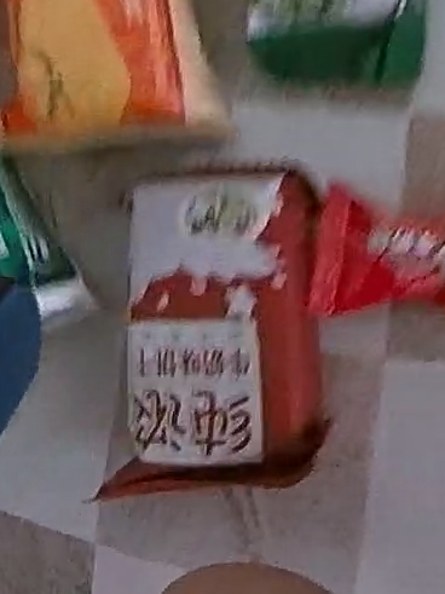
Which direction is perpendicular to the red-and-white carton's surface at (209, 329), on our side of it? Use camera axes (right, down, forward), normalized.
(-0.35, -0.10, -0.93)

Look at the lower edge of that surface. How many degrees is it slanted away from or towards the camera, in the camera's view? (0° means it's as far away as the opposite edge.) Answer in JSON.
{"direction": "towards", "degrees": 3}

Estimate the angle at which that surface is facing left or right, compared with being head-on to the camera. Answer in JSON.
{"direction": "left", "degrees": 21}

